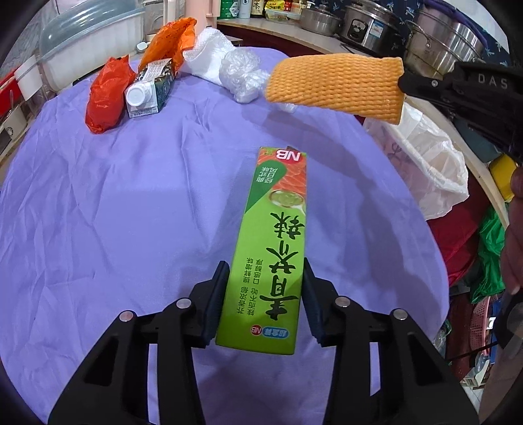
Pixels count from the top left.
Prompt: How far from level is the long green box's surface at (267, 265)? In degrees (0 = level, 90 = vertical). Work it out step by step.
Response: Normal (right, down, forward): x=0.03, y=-0.57, z=-0.82
Up: x=0.16, y=-0.48, z=-0.86
Result: 10 degrees

